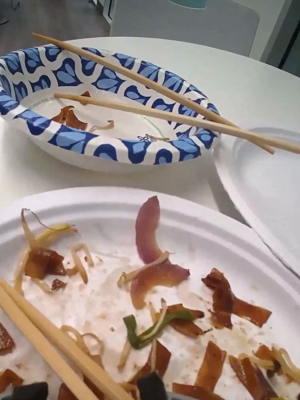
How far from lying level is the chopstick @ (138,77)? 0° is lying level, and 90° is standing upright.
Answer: 1 degree.
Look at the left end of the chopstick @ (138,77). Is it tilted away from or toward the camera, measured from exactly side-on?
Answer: Away.
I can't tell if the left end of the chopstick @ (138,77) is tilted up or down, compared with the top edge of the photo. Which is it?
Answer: Up.
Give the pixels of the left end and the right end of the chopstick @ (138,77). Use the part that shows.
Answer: (32,33) and (236,130)
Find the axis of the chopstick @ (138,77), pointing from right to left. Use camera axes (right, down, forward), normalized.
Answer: x=-0.80, y=-0.53, z=0.28
